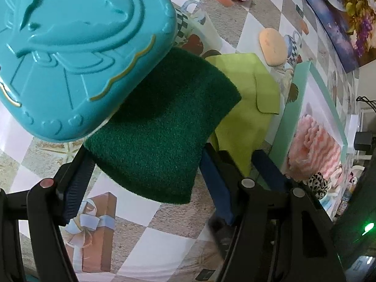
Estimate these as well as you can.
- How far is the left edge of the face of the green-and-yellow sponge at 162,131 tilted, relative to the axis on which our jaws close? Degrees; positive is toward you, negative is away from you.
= 2
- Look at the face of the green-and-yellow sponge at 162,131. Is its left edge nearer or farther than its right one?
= Nearer.
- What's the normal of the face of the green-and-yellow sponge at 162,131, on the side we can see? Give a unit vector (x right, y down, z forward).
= x=0.27, y=0.03, z=-0.96
